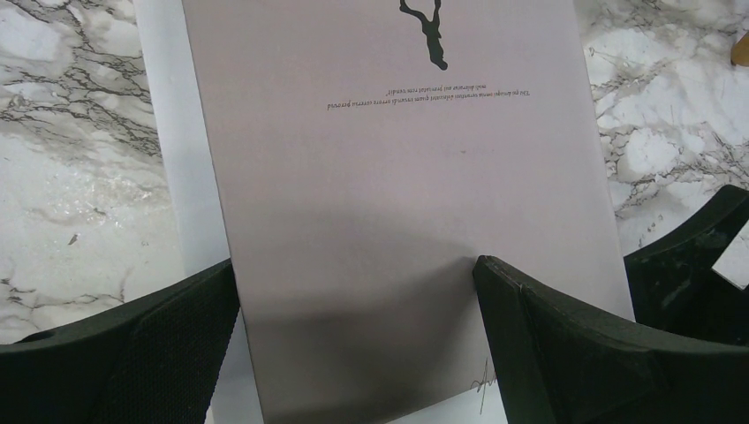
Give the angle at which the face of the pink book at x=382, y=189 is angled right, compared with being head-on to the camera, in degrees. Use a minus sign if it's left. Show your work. Normal (right, down, forward): [0.28, -0.08, -0.96]
Result: 17
